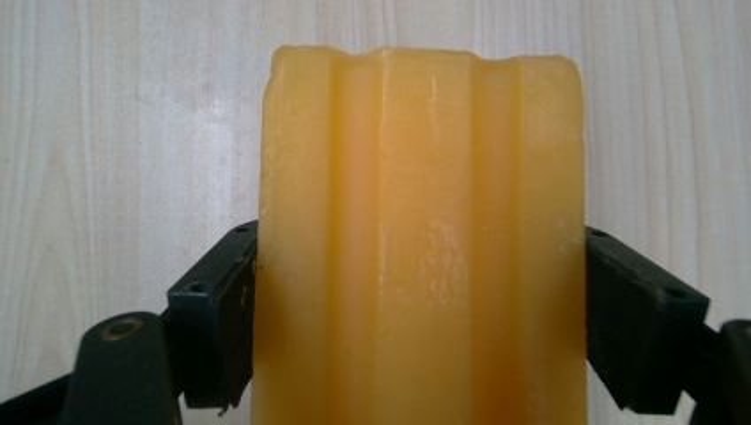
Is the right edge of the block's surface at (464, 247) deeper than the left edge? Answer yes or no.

Yes.

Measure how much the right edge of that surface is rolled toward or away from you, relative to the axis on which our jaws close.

5° away.

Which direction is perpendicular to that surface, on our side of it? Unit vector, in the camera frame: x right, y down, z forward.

(0.10, -0.06, -0.99)

